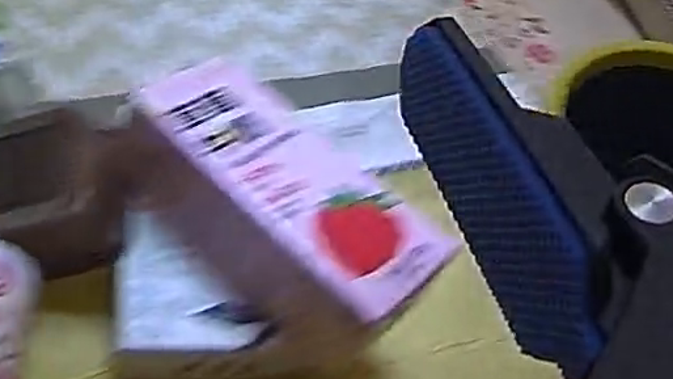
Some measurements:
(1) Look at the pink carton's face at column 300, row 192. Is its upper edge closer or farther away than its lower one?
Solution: farther away
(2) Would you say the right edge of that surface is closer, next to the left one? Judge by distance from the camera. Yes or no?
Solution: no
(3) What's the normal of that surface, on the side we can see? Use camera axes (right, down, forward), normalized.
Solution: (0.30, -0.64, -0.71)
